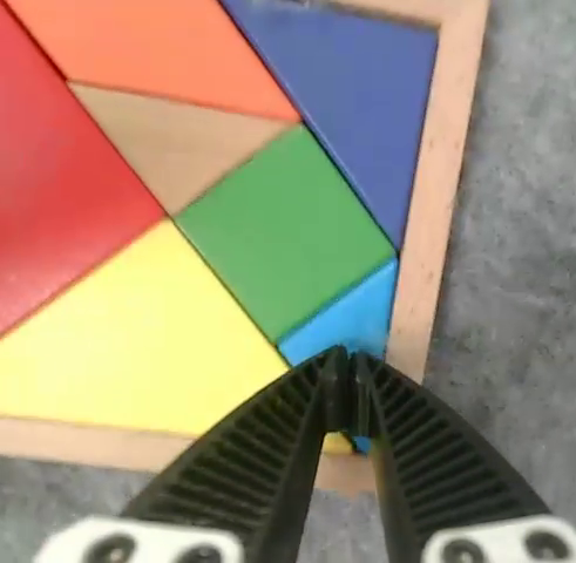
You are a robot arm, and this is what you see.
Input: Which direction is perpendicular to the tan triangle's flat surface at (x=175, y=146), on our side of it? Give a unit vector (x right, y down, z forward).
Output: (-0.13, 0.13, -0.98)
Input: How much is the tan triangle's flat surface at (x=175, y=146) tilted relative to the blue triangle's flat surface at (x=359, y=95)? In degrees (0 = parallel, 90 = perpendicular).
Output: 1°
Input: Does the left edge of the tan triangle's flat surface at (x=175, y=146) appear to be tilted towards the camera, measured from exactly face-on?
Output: Nope
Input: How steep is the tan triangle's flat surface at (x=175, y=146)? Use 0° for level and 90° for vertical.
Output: 3°
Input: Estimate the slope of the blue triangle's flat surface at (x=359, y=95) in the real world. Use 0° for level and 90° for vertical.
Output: 2°
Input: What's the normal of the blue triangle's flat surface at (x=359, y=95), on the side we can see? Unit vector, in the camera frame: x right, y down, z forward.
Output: (-0.12, 0.13, -0.98)
